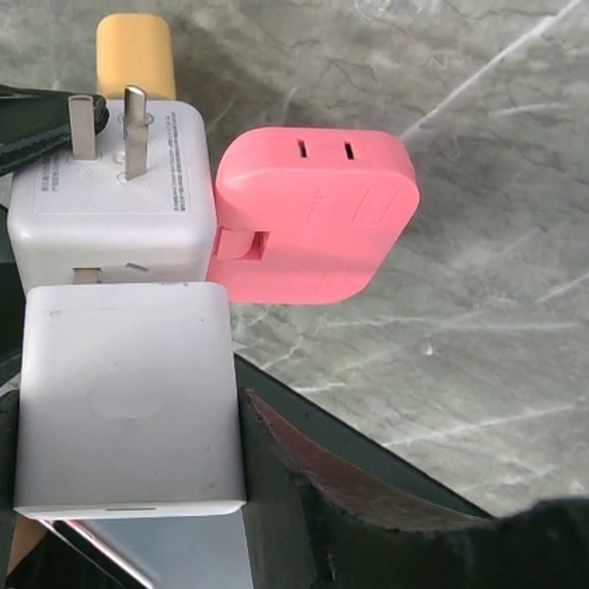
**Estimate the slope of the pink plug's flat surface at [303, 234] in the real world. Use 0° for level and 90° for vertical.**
28 degrees

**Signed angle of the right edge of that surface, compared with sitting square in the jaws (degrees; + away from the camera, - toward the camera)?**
-6

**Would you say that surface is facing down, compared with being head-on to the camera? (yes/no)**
yes

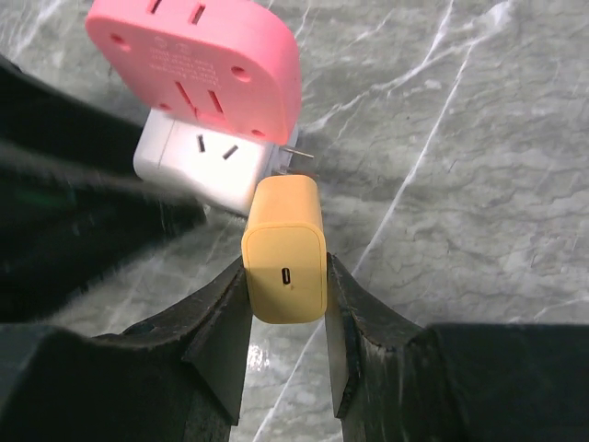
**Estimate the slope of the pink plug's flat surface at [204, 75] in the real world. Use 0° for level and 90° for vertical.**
81 degrees

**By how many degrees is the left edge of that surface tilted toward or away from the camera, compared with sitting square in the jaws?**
away by 17 degrees

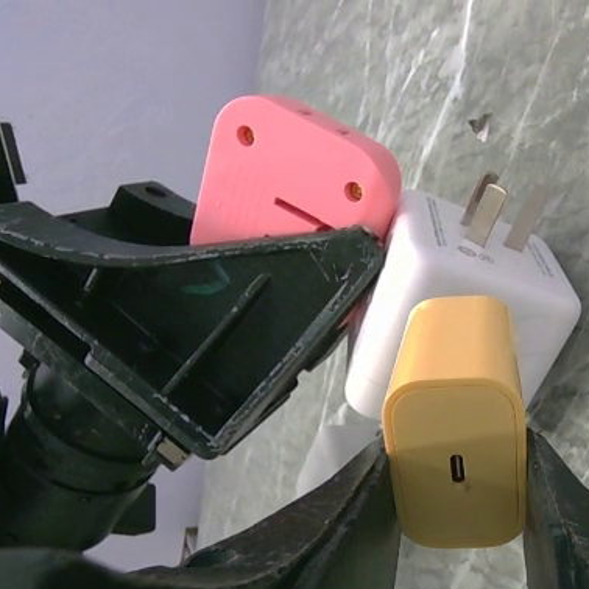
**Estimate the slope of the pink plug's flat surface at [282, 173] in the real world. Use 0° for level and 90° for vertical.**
53 degrees

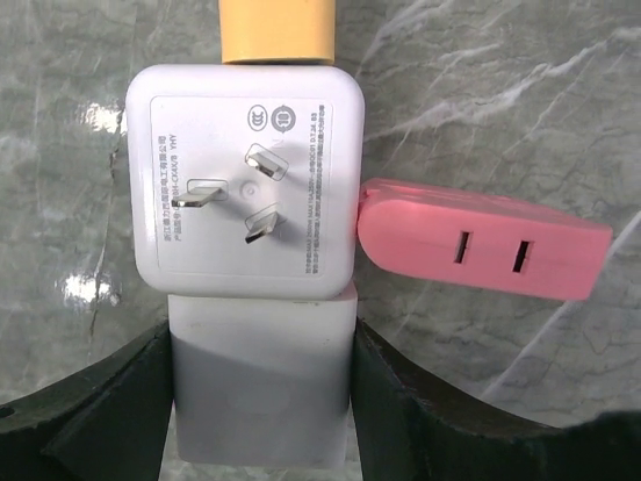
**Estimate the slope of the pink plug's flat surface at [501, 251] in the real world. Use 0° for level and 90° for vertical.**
11 degrees

